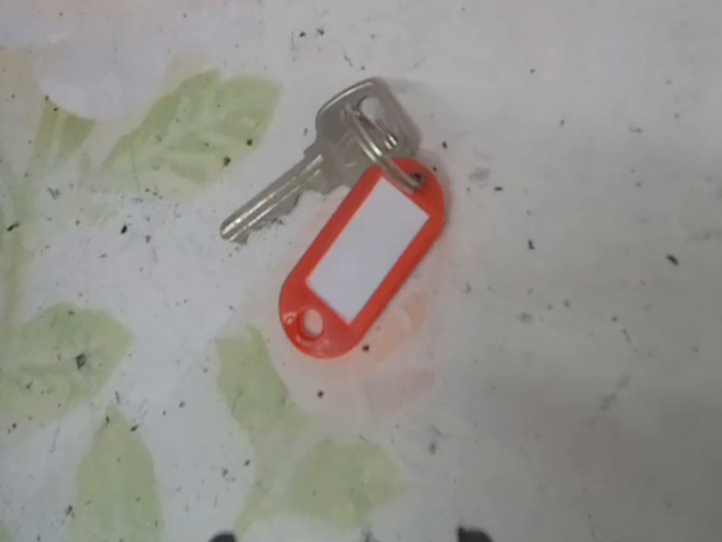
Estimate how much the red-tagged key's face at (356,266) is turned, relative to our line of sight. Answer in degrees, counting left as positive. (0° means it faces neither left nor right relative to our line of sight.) 15
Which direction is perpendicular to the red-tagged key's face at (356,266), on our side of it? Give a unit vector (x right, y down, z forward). x=-0.25, y=-0.04, z=-0.97
